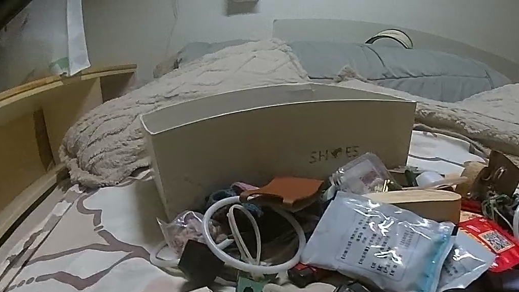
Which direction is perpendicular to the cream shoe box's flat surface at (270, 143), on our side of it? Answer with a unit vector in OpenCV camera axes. [0.38, 0.19, -0.90]
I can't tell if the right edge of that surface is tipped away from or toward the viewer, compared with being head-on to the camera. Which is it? away
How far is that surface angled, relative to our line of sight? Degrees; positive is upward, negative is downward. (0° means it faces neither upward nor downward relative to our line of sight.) -12
